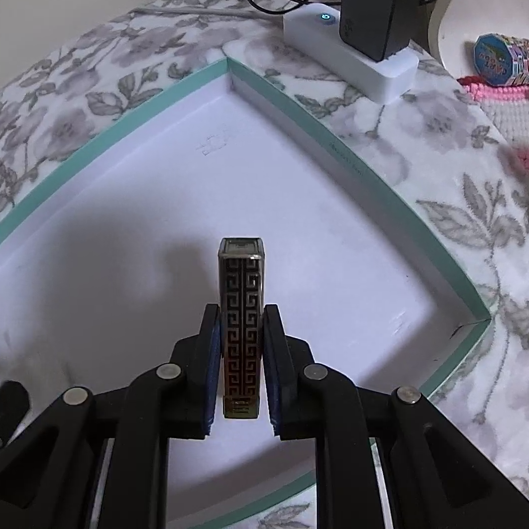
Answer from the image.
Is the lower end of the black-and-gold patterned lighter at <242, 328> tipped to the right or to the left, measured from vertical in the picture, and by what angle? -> 0 degrees
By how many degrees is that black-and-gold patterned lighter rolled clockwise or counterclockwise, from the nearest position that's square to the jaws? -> 1 degree counterclockwise
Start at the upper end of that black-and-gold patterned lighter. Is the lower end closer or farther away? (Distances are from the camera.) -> Farther away
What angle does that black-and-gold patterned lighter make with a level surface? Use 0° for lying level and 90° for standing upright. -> 30 degrees
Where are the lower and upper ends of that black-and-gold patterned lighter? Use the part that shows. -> <242, 419> and <241, 237>
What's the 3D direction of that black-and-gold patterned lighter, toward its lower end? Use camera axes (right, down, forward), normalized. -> (-0.01, 0.97, 0.24)
